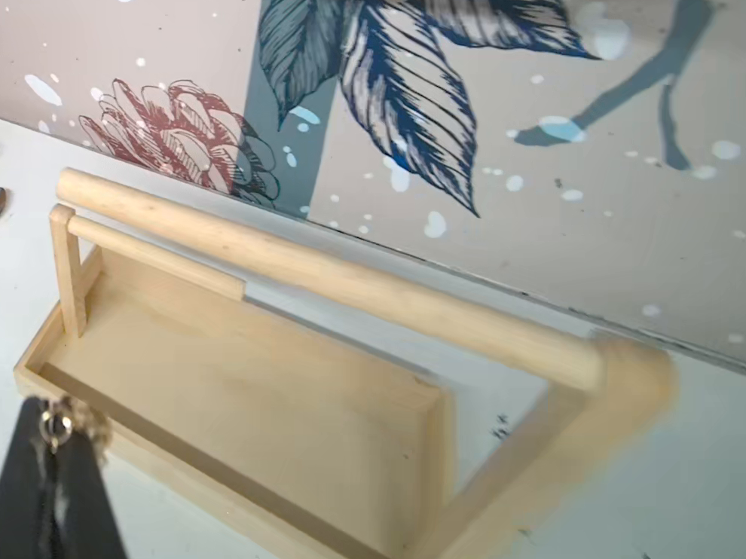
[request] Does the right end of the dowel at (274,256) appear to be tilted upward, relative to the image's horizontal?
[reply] No.
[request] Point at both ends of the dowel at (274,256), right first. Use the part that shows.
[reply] (604,376) and (59,179)
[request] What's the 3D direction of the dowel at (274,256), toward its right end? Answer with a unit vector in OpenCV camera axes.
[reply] x=0.94, y=0.29, z=0.15
